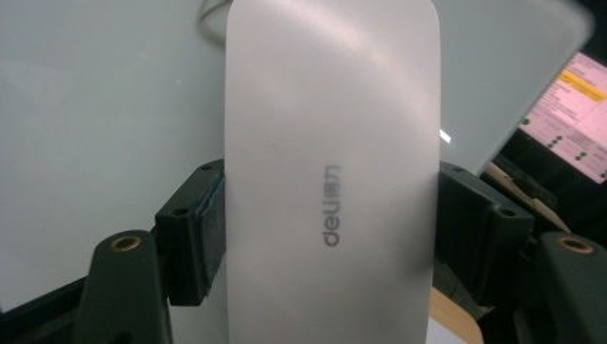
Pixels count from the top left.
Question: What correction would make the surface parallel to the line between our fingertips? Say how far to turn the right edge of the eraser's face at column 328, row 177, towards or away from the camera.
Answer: turn it 1 deg towards the camera

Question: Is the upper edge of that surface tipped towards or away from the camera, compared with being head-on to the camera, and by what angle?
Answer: 2 deg towards

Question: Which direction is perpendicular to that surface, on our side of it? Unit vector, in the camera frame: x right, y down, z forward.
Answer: [0.02, 0.03, -1.00]

